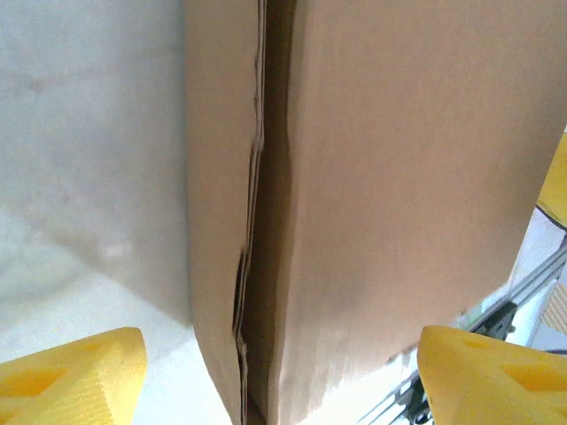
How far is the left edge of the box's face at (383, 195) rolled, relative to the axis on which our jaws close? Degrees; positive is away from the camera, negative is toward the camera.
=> -36
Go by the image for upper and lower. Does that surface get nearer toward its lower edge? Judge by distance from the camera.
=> No.
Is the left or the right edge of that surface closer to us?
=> Left.
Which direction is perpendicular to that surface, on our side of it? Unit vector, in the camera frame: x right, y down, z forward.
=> [0.60, 0.32, -0.73]
